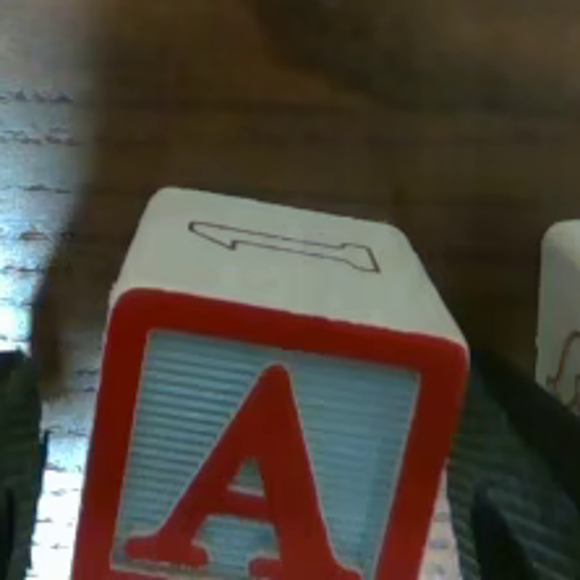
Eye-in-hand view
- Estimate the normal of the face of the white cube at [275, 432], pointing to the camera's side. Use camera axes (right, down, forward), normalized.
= x=0.05, y=0.33, z=-0.94
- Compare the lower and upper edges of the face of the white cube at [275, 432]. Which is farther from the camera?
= lower
